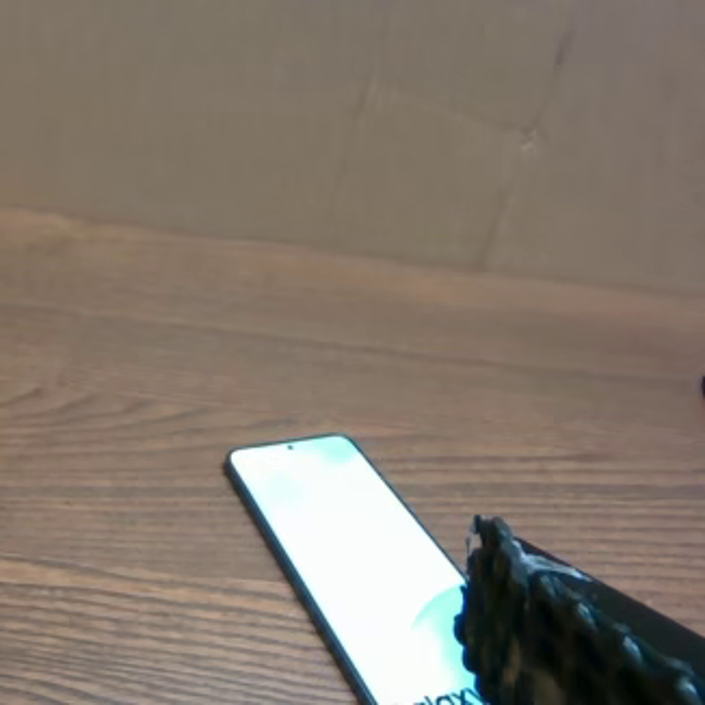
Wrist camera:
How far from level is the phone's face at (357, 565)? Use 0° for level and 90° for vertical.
2 degrees
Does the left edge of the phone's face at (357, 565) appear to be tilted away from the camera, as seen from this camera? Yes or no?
no
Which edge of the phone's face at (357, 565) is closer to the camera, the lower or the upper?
lower
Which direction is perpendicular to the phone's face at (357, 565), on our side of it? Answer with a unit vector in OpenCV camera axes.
[0.25, -0.82, -0.51]
